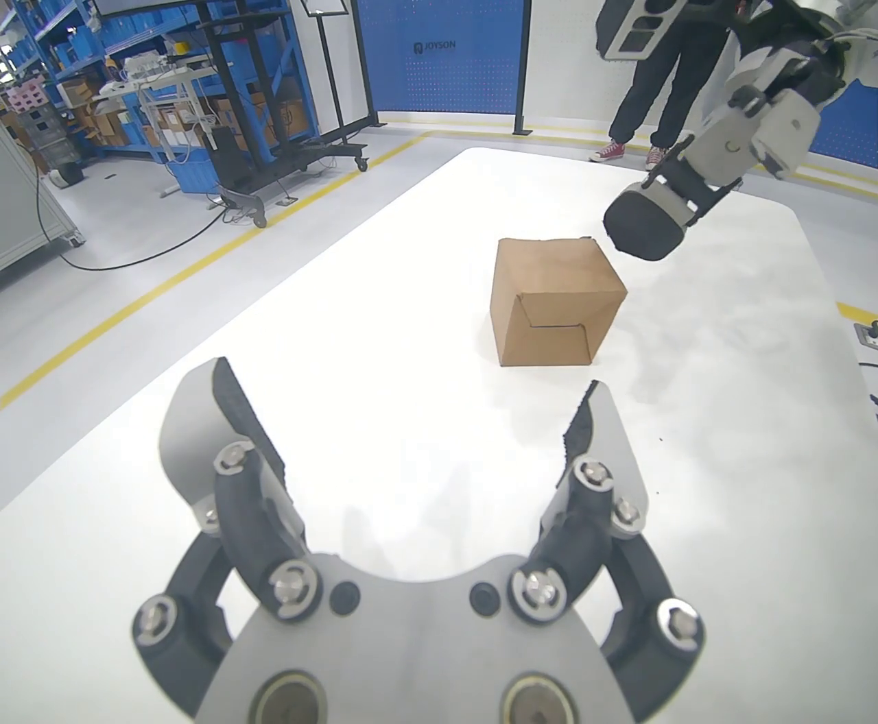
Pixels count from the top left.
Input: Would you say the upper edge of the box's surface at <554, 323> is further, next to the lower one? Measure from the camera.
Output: no
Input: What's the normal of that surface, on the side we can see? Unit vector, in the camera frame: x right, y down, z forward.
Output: x=0.00, y=0.74, z=-0.68
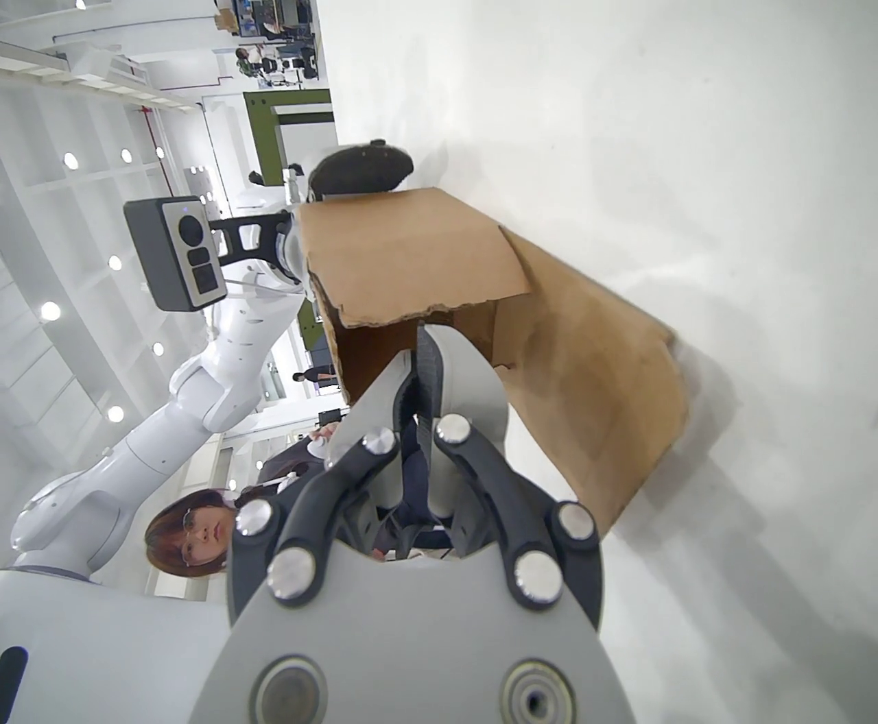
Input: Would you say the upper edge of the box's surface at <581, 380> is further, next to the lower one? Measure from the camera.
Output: no
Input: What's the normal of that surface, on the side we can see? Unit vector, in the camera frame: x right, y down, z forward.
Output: x=-0.94, y=0.19, z=-0.27
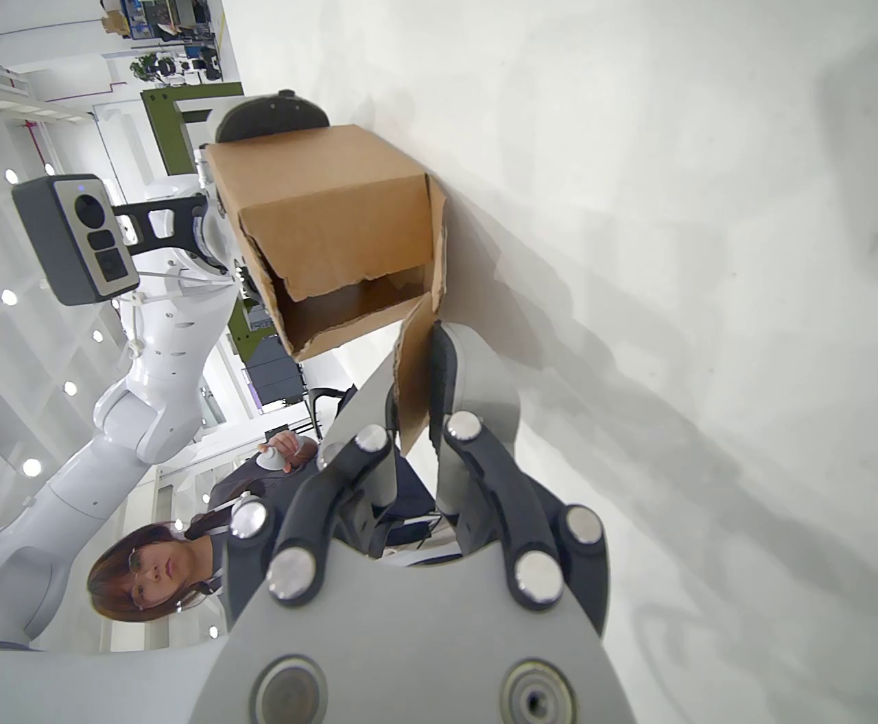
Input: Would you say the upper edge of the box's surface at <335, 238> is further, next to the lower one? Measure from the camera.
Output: no
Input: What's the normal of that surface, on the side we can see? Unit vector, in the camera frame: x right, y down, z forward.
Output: x=0.49, y=0.50, z=-0.71
